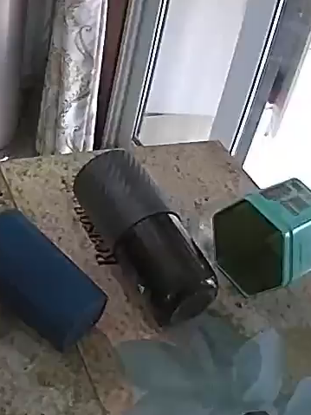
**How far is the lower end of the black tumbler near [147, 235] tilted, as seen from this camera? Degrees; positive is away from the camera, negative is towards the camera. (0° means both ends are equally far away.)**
-27

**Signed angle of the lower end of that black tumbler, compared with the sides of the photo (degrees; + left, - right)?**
-32

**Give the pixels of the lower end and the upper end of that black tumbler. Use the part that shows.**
[196, 315] and [96, 156]

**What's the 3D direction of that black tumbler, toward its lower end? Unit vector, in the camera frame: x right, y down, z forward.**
x=0.49, y=0.73, z=-0.47

